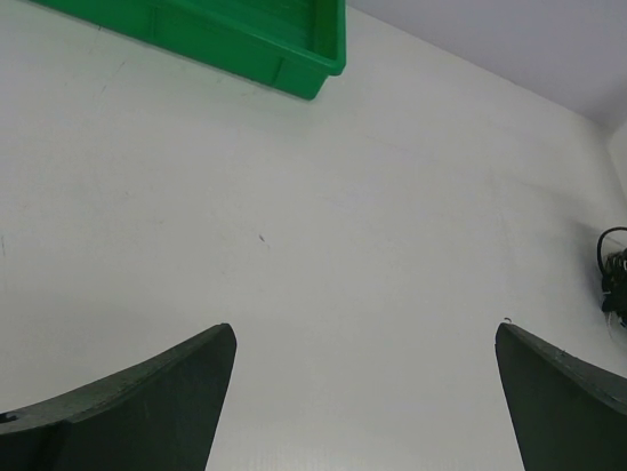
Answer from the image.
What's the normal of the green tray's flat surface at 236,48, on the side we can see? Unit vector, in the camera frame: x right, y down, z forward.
x=-0.09, y=0.88, z=-0.46

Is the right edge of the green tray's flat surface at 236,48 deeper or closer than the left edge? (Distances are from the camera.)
closer

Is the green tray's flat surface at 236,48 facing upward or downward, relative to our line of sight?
downward

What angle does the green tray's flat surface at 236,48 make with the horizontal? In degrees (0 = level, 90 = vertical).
82 degrees

